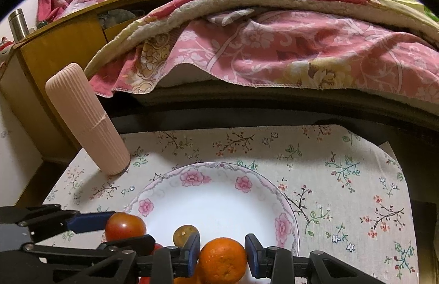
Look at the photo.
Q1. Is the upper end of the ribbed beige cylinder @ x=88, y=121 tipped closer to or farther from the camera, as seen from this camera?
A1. Closer

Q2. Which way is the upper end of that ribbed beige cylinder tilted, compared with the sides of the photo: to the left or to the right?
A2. Left

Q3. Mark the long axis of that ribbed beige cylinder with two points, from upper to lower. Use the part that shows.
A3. x=60, y=70 and x=122, y=171

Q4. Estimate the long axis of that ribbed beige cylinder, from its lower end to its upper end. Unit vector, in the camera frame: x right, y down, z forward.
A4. [-0.17, -0.76, -0.63]

